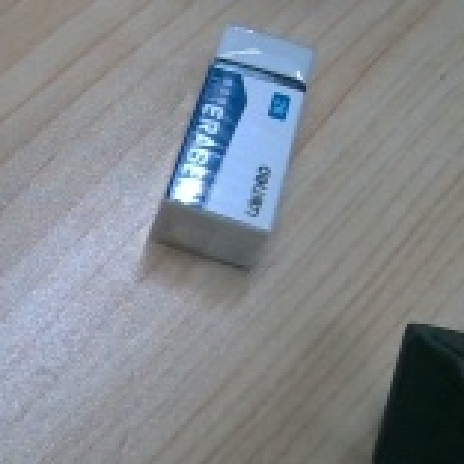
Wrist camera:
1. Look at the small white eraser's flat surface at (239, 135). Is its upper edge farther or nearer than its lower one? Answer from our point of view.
Farther.
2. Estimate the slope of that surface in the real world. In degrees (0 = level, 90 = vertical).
1 deg.
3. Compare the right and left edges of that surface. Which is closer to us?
Left.
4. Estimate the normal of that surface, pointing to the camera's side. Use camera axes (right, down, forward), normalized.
[0.29, -0.55, -0.78]
